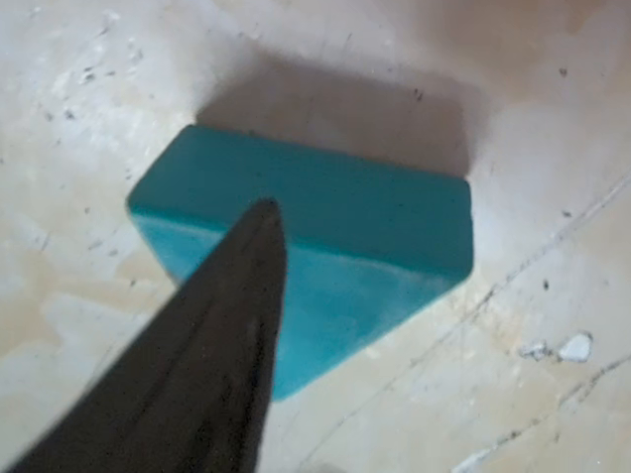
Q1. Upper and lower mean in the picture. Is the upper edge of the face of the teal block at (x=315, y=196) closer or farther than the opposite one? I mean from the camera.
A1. Farther

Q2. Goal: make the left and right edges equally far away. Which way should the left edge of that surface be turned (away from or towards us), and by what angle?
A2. Turn it away from us by 11 degrees

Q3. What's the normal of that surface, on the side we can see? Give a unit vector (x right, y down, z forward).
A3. x=0.13, y=-0.70, z=-0.71

